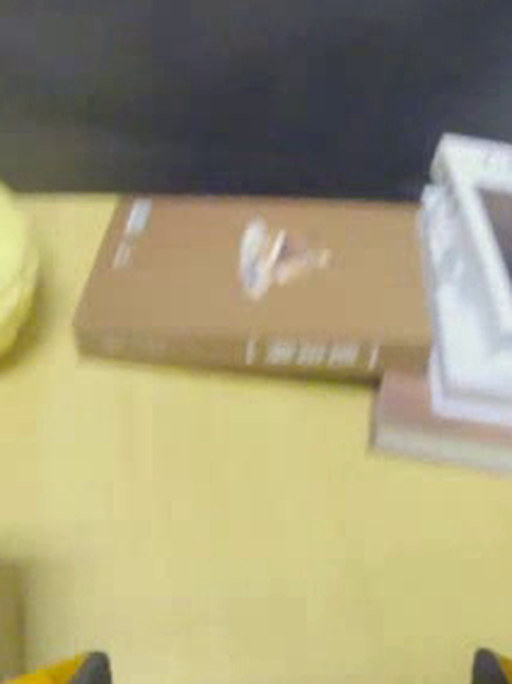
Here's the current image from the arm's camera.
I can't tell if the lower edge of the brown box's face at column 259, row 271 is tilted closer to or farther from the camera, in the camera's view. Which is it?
closer to the camera
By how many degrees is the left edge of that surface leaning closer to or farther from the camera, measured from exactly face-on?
1° farther from the camera
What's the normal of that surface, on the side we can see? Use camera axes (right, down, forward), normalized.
x=-0.02, y=-0.69, z=-0.72
